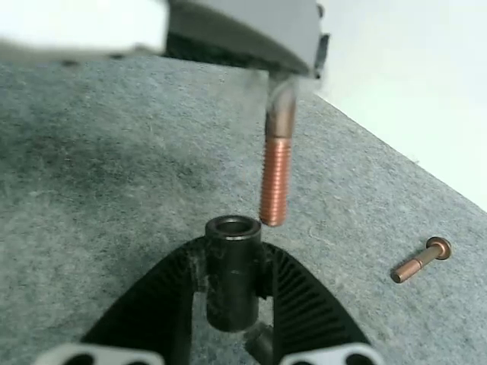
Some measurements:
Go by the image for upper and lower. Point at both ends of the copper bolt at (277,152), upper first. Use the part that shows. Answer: (283,75) and (271,226)
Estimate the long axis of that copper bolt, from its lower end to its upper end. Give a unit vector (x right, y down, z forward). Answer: [0.06, -0.98, -0.18]
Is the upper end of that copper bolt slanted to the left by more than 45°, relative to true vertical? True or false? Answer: False
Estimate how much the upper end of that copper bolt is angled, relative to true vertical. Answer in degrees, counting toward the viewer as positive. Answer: -24
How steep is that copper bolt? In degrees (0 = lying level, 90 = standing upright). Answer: 59°
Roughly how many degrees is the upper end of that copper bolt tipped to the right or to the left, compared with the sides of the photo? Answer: 4° right
